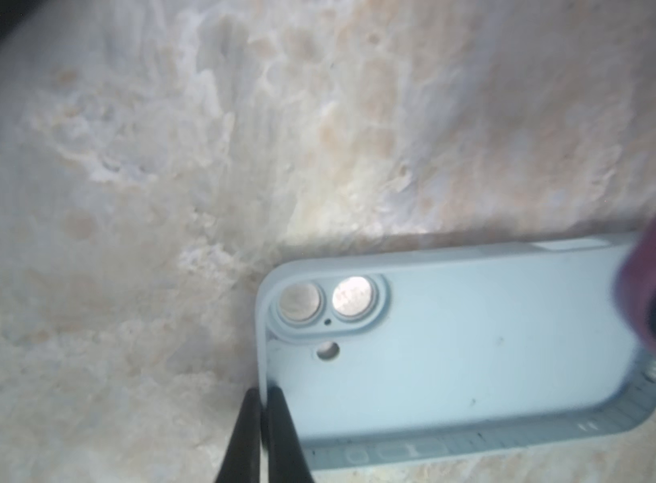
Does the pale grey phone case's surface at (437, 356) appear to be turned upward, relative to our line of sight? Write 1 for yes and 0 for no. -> 0
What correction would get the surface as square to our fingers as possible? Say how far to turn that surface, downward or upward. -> Turn it 10 deg downward.
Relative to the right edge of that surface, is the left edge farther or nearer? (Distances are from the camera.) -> Nearer.
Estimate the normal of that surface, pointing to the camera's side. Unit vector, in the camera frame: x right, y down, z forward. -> (0.30, 0.26, -0.92)
